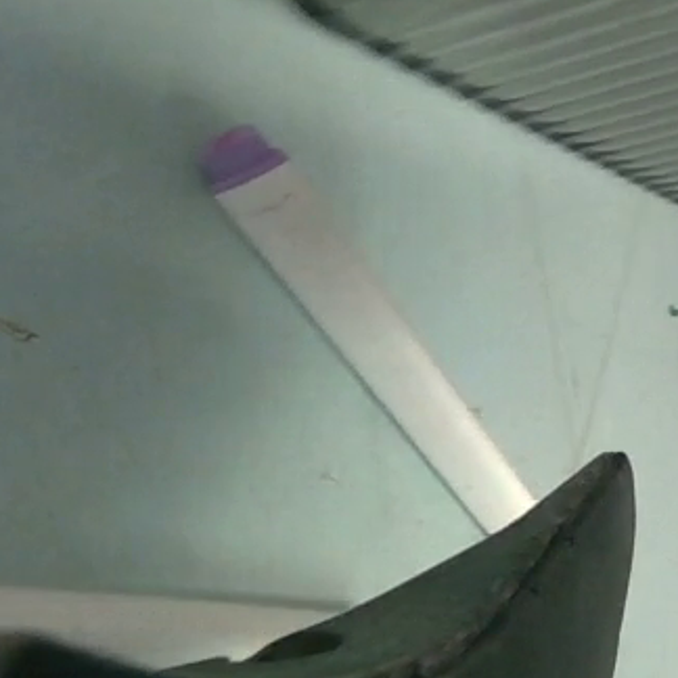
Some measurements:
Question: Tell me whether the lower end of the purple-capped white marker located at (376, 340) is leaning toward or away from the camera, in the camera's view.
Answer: away

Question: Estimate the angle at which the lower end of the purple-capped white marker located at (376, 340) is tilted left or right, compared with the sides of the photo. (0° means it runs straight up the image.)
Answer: right by 38 deg

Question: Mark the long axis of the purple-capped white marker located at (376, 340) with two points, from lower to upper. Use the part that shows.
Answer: (515, 519) and (218, 136)

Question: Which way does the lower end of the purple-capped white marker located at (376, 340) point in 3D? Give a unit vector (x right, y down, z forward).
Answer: [0.55, 0.76, 0.35]

